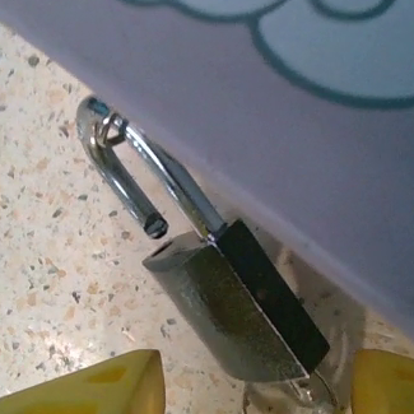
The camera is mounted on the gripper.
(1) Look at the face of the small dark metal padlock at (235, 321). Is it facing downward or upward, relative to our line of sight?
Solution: Down
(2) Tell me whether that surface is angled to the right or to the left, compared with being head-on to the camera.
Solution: Left
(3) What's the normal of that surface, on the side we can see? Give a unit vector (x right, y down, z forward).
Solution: [-0.53, 0.41, -0.74]
